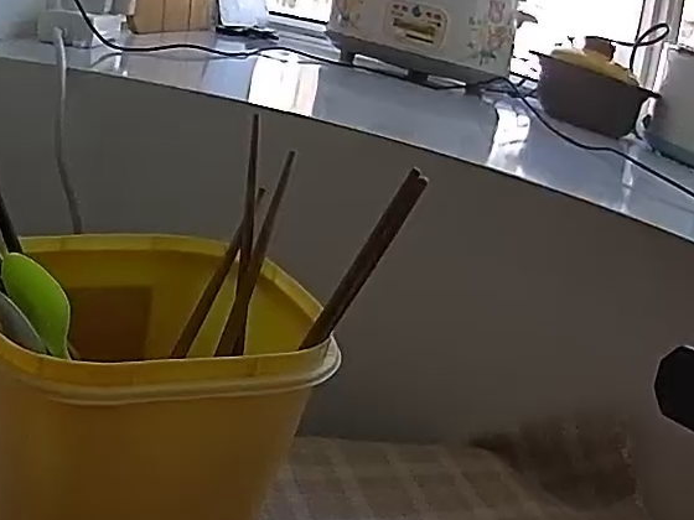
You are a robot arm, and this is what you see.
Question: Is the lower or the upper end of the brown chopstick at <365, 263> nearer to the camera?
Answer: upper

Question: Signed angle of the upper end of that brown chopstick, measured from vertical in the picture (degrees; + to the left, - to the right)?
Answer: -33

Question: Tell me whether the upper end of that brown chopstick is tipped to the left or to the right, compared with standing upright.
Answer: right

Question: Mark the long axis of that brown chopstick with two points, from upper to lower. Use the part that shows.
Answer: <421, 172> and <306, 352>

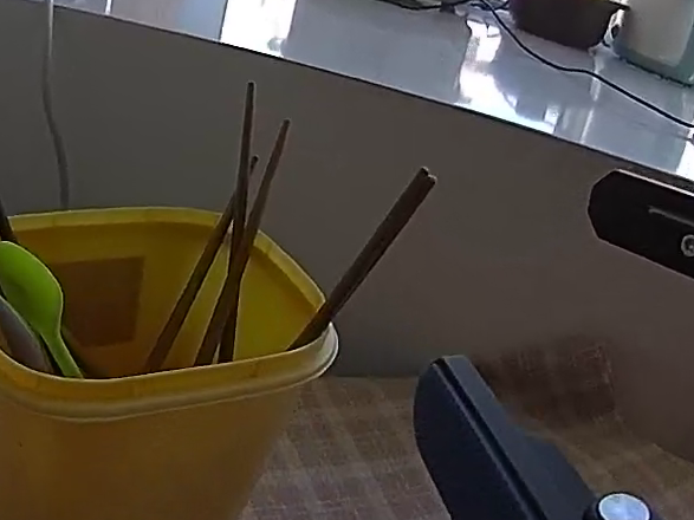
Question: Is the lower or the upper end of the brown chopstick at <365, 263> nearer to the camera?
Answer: upper

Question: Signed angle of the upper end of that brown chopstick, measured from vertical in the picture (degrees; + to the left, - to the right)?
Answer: -37

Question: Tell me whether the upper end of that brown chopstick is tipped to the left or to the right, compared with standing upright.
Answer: right

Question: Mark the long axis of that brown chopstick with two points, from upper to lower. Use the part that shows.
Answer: <430, 172> and <296, 352>

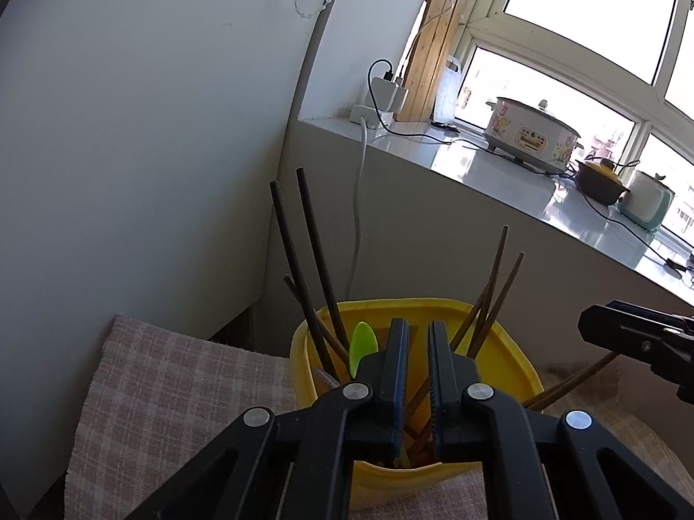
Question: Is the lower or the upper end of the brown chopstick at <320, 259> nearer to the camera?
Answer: upper

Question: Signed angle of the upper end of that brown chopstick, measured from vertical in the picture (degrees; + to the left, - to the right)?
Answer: 14

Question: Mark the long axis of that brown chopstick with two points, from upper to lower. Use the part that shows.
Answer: <299, 168> and <345, 349>

